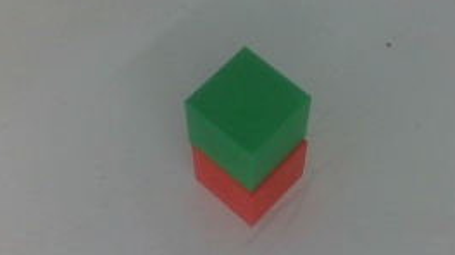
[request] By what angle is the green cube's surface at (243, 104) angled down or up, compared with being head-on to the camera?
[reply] 26 degrees up
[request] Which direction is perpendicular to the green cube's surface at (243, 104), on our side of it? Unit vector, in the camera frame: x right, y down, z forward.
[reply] x=-0.02, y=-0.42, z=-0.91
